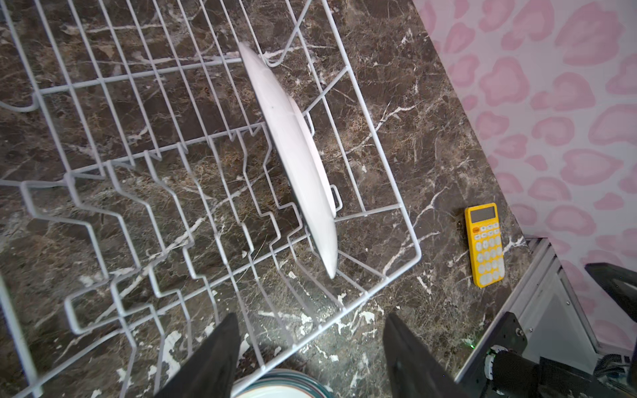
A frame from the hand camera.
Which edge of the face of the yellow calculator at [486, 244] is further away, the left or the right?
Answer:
the right edge
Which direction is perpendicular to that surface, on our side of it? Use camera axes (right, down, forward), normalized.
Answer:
[0.39, -0.07, -0.92]
